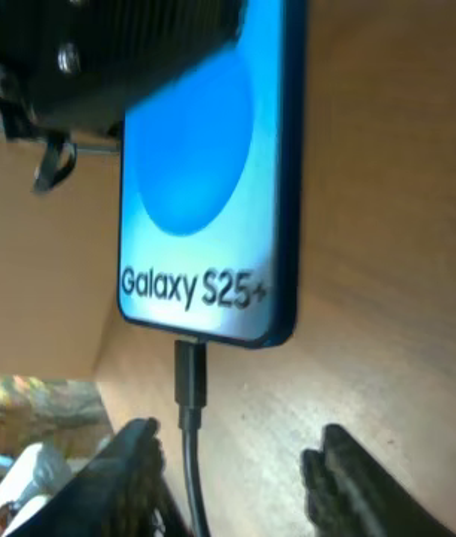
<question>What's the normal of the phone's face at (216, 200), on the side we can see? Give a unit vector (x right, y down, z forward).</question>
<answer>(-0.75, 0.02, -0.66)</answer>
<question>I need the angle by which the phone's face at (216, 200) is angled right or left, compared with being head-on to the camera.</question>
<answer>50° left</answer>
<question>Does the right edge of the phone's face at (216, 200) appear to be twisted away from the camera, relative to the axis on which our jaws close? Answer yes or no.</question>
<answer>no</answer>
